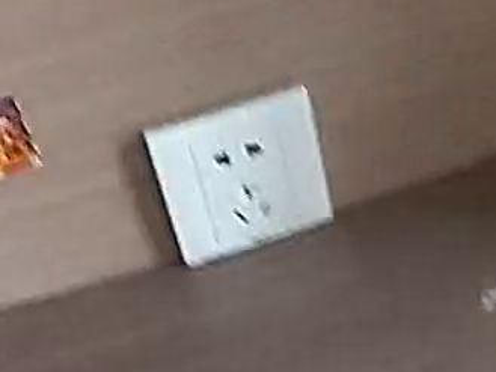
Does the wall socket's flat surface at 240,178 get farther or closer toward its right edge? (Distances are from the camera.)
farther

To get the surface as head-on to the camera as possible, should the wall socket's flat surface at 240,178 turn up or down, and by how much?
turn it 30° up

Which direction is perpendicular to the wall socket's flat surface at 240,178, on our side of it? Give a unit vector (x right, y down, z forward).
(0.24, 0.49, -0.84)

